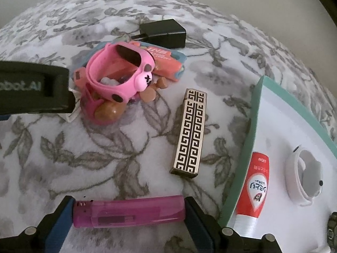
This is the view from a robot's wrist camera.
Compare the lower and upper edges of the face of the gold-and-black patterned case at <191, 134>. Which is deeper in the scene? Upper.
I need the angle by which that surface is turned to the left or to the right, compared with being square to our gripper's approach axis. 7 degrees left.
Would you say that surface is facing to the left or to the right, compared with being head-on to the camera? Right.
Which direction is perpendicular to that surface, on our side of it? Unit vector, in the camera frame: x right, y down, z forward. x=0.14, y=-0.46, z=-0.88
